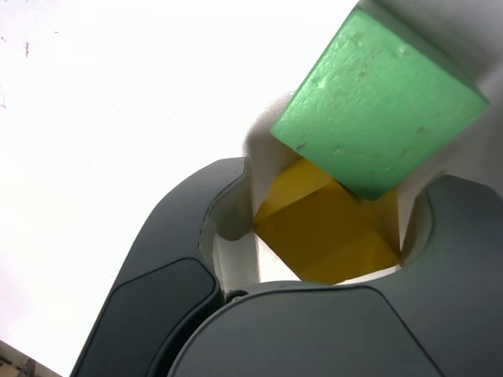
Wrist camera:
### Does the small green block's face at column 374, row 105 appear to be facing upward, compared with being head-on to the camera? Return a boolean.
False

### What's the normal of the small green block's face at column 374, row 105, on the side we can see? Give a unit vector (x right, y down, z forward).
[-0.33, 0.56, -0.76]

